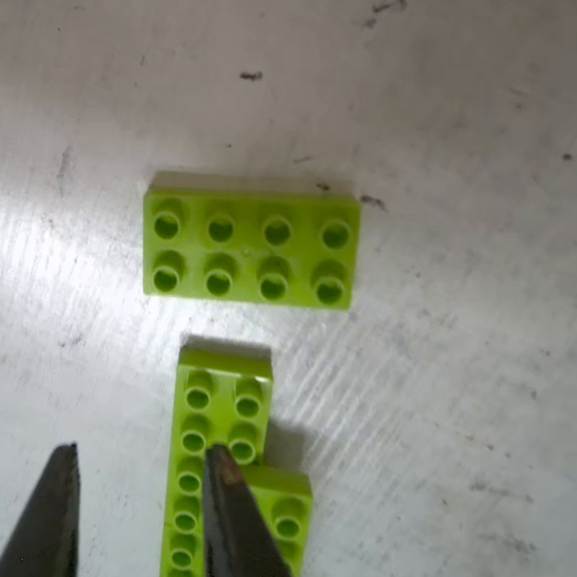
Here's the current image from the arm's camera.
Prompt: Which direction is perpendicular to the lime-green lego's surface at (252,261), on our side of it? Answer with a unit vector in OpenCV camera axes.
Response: [0.13, 0.41, -0.90]

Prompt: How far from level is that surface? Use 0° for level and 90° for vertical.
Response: 1°

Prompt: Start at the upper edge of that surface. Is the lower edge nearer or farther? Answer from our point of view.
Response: farther

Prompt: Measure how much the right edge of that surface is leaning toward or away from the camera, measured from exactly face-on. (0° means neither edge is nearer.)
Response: 4° away from the camera

